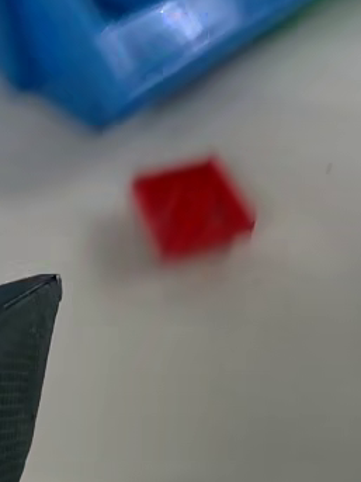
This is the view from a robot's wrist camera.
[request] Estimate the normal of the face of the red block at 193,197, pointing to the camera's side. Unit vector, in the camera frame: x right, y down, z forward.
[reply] (-0.12, -0.66, -0.74)
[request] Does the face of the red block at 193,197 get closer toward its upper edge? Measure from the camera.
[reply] No
